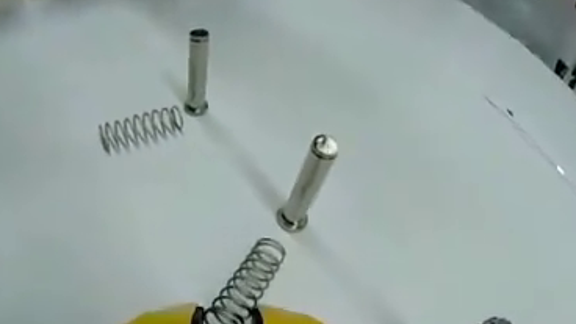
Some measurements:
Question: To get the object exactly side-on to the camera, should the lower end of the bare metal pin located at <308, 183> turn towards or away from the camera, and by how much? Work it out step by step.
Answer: Ends: lower <285, 230>; upper <329, 136>
Axis, upper to lower (right, down, forward): x=-0.23, y=0.65, z=0.73
Result: turn it towards the camera by 50 degrees

